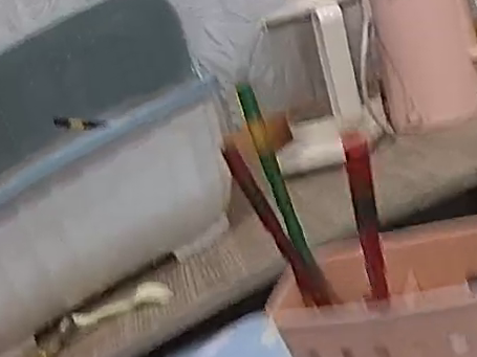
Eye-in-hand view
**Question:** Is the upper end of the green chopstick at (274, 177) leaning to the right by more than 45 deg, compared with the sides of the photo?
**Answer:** no

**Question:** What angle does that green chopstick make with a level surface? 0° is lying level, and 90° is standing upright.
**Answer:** 72 deg

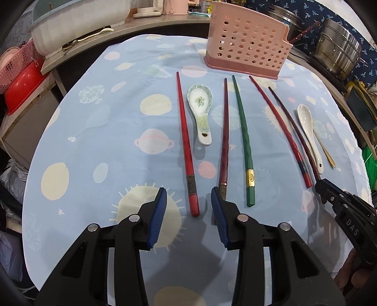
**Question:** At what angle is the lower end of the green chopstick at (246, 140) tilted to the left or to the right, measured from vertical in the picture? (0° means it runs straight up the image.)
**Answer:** right by 8 deg

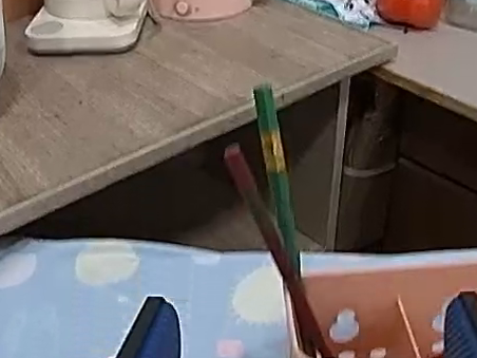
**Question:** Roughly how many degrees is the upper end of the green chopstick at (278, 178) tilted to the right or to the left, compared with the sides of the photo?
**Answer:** left by 10 deg

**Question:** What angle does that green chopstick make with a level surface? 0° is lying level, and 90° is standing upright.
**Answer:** 68 deg

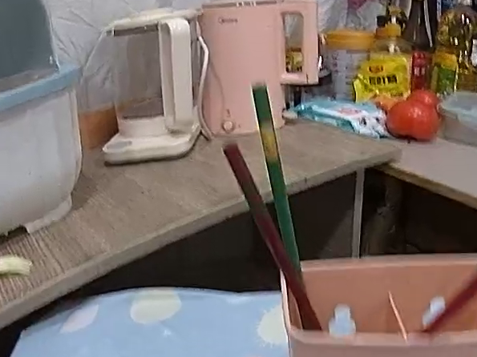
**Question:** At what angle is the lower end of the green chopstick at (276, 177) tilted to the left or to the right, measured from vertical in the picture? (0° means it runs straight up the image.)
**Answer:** right by 11 deg

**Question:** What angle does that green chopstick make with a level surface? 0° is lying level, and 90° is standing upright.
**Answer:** 70 deg

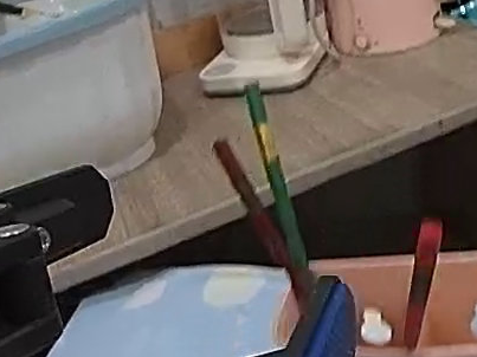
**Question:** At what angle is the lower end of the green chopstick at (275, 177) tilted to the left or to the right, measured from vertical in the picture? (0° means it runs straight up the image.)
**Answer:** right by 16 deg

